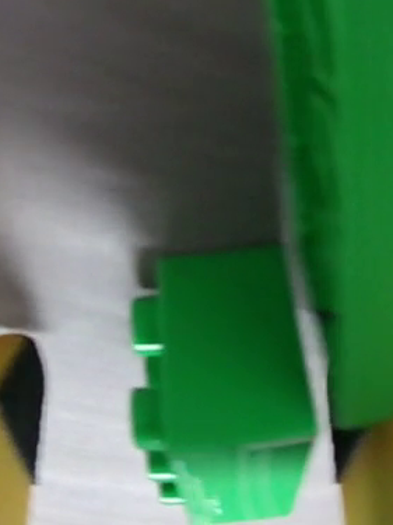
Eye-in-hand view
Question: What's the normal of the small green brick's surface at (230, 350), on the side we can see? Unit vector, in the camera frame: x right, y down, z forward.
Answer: (-0.09, -0.60, -0.79)

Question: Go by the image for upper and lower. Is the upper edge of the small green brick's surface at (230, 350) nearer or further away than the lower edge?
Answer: Further away.

